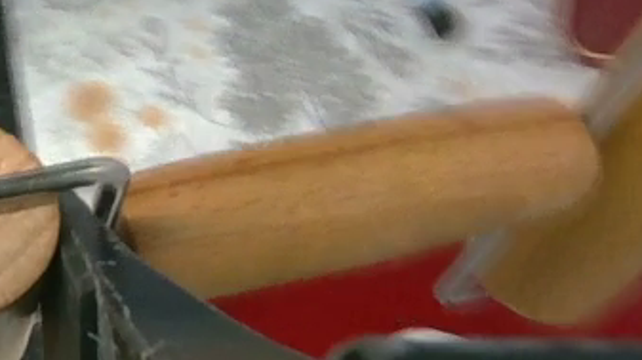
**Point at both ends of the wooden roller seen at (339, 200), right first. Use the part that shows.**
(592, 143) and (129, 248)

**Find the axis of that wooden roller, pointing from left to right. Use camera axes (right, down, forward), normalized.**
[0.85, -0.22, 0.48]

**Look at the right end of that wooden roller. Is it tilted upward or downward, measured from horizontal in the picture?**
up

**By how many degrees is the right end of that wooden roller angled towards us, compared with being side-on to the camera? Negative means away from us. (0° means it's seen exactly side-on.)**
-31

